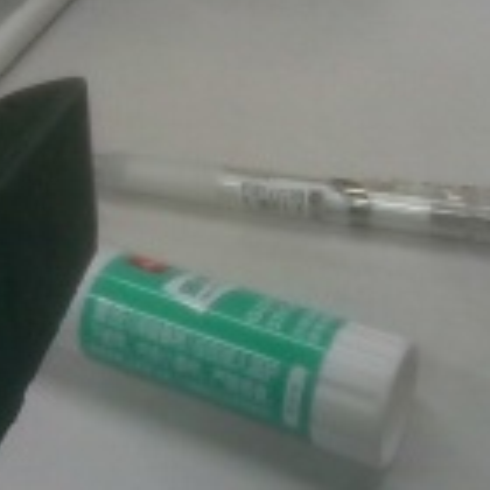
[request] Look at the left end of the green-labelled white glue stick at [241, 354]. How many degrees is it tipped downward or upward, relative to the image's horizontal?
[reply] 21 degrees up
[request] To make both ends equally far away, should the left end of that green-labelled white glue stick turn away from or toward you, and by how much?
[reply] turn it 23 degrees toward me
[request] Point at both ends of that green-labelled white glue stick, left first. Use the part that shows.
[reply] [80, 291] and [407, 417]
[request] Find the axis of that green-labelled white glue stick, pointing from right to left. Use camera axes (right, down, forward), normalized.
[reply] (-0.87, -0.28, 0.41)
